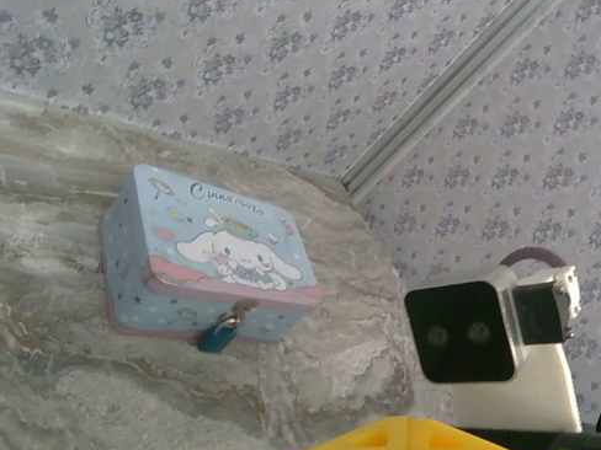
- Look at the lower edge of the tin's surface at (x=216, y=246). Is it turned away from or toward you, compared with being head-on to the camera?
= toward me
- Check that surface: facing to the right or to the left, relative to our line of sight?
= to the right
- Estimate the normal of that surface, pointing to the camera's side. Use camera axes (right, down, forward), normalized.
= (0.60, -0.62, -0.50)
